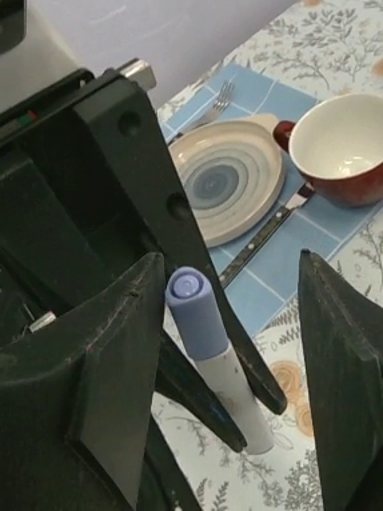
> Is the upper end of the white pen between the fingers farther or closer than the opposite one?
Closer.
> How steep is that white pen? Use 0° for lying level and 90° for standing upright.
78°.
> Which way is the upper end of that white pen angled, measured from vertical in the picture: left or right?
Left.
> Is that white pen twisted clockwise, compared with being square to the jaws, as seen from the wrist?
No.
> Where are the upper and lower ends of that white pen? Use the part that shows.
(x=174, y=271) and (x=264, y=452)
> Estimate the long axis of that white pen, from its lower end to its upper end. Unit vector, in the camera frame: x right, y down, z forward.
[-0.31, -0.68, -0.66]
